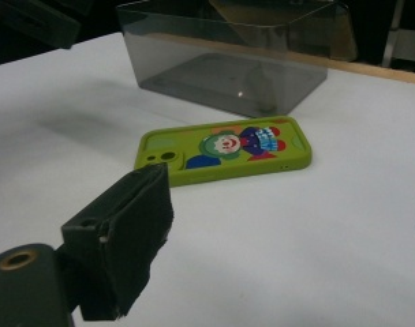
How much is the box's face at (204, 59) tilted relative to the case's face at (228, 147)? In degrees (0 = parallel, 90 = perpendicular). 90°
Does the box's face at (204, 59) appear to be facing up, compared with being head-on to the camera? Nope
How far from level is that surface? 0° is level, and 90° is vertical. 90°
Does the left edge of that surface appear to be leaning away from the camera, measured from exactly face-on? Yep
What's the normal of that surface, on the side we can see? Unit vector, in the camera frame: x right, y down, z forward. (-0.63, 0.53, -0.57)
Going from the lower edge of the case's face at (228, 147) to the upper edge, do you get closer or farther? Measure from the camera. Farther
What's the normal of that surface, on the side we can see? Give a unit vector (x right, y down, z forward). (-0.14, -0.80, -0.59)
